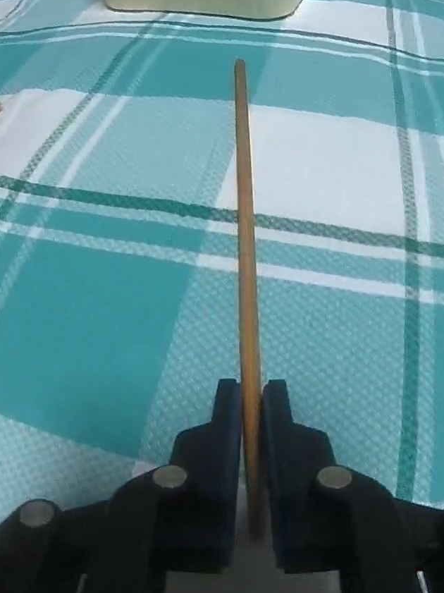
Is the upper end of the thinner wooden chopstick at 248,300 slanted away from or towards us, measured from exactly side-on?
away
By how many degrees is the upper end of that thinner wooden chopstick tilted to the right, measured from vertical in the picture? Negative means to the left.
-2
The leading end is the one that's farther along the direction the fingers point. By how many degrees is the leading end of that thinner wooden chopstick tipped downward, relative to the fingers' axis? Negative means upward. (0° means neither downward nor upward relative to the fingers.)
-39
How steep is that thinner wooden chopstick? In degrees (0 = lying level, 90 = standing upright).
3 degrees
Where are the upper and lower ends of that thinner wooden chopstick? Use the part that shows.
239,59 and 257,539
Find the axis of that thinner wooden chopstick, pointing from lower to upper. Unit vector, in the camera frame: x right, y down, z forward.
[0.01, -0.83, 0.55]
